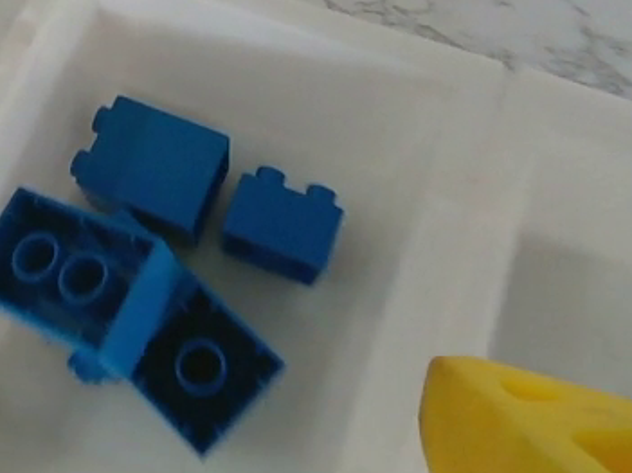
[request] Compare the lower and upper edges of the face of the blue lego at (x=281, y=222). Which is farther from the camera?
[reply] upper
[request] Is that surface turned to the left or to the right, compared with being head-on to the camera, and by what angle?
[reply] right by 6°
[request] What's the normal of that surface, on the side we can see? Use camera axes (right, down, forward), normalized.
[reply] [0.14, -0.25, -0.96]
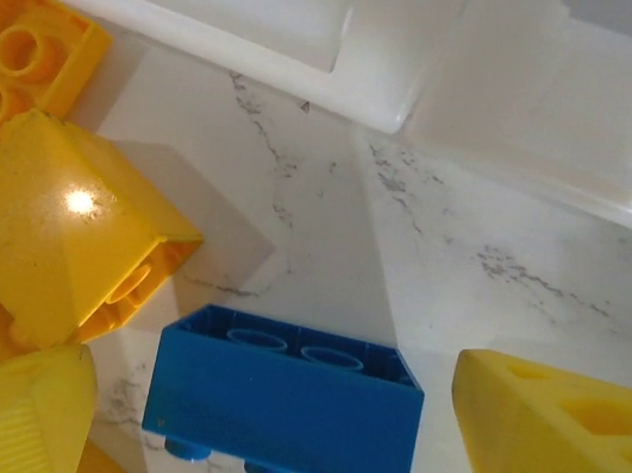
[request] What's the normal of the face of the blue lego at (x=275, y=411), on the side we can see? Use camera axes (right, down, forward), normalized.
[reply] [-0.03, -0.02, -1.00]
